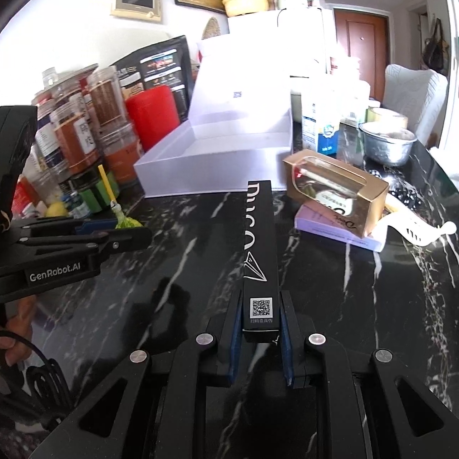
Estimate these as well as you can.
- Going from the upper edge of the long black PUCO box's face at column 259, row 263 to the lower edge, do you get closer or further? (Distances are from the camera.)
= closer
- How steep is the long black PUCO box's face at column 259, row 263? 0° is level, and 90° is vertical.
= 4°
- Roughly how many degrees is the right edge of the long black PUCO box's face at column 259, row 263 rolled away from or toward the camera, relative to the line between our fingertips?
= toward the camera by 4°
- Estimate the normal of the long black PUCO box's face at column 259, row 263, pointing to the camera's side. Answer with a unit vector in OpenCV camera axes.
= x=-0.18, y=-0.68, z=-0.72
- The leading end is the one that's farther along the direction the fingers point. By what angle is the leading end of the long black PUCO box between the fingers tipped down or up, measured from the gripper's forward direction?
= up by 35°
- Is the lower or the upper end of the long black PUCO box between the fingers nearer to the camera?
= the lower end
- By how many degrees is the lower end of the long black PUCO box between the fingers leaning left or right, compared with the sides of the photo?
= right by 1°
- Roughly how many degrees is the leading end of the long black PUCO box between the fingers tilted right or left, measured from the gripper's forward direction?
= left by 1°
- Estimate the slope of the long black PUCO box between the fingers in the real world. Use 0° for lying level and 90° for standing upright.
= 3°
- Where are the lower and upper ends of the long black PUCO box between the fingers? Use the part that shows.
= column 261, row 342 and column 259, row 180
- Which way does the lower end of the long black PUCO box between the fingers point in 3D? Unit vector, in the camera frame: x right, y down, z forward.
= x=-0.08, y=0.73, z=-0.67
